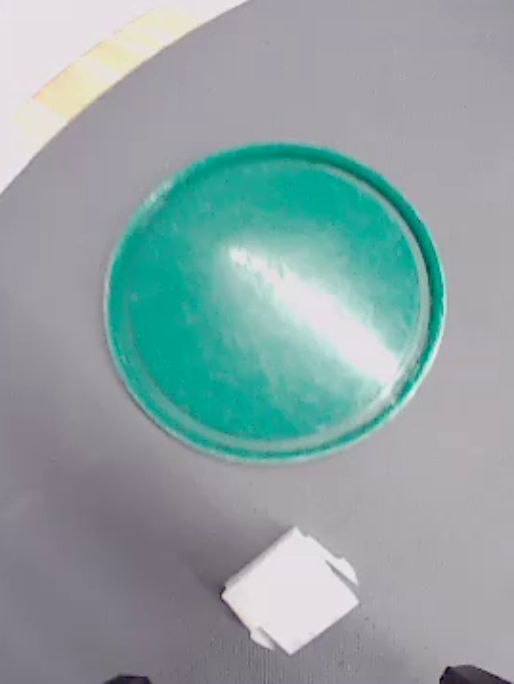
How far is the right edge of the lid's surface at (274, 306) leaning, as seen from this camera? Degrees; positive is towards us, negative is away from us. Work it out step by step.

Normal (right, down, forward): (-0.03, -0.17, -0.98)
Result: 0

